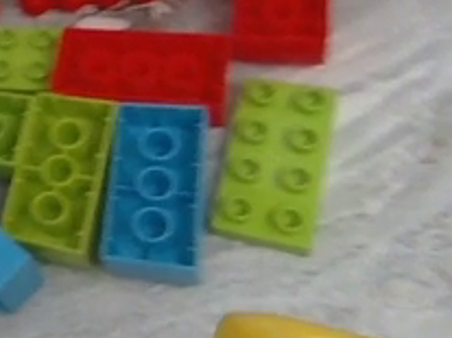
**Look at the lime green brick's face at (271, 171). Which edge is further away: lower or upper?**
Upper.

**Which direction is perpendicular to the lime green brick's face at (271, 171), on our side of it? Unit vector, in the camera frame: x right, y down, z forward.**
[0.02, -0.38, -0.92]

